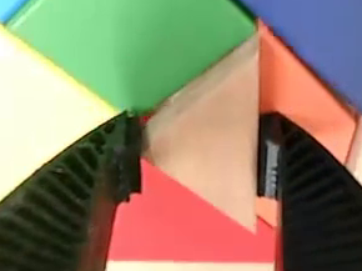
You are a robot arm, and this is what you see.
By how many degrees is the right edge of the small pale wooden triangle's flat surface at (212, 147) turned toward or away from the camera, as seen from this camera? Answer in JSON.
{"direction": "toward", "degrees": 2}
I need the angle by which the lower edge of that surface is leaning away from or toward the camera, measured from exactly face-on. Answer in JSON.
{"direction": "away", "degrees": 43}
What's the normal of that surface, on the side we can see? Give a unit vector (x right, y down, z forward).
[-0.08, 0.66, -0.74]
